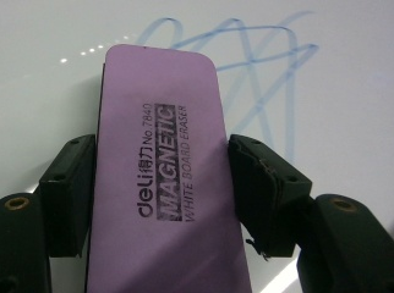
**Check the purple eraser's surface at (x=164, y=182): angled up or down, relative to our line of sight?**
Up.

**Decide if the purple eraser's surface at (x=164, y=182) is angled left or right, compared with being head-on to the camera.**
Right.

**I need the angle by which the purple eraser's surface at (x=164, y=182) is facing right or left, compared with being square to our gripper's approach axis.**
10 degrees right.

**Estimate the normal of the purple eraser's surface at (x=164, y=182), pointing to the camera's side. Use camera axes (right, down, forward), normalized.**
[0.32, -0.41, -0.85]

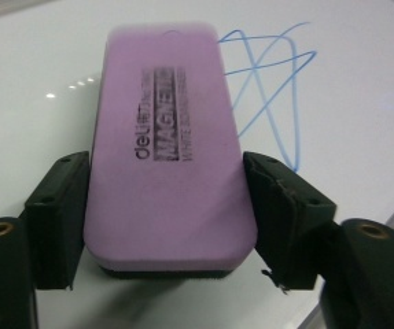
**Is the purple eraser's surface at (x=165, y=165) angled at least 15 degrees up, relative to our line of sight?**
Yes.

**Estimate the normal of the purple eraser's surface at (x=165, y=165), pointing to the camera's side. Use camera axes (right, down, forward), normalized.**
[0.17, -0.47, -0.87]

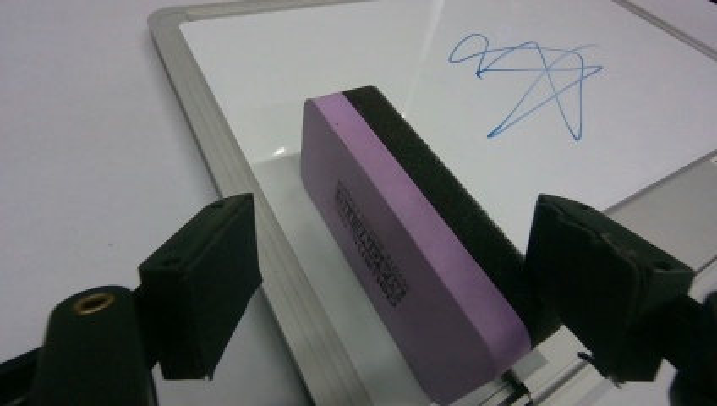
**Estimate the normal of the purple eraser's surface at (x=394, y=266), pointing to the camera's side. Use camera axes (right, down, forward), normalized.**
[-0.84, 0.30, -0.45]

